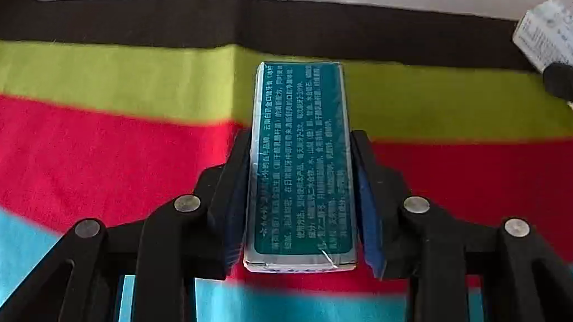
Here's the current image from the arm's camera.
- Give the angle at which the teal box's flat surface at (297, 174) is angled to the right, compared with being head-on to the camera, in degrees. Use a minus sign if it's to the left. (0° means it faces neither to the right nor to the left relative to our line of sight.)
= -2
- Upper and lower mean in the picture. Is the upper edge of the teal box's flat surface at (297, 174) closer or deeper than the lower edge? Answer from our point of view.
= Deeper
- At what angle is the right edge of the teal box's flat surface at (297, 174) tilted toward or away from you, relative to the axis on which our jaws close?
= Toward by 2 deg
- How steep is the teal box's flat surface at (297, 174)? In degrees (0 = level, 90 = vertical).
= 2 deg
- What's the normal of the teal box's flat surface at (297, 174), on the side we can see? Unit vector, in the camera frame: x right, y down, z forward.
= [-0.06, -0.41, -0.91]
